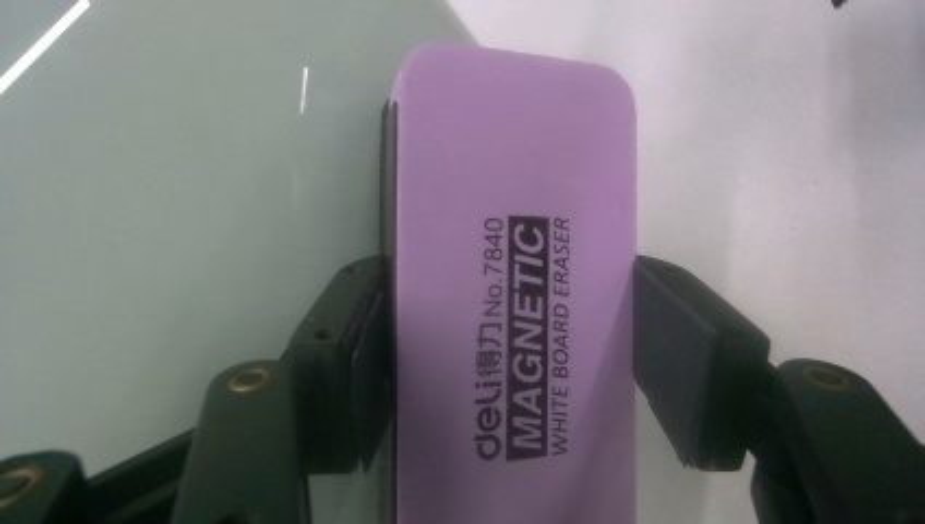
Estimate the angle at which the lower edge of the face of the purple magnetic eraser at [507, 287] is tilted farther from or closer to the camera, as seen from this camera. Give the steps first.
Normal (right, down, forward): [0.20, -0.09, -0.98]
Result: closer to the camera by 2°
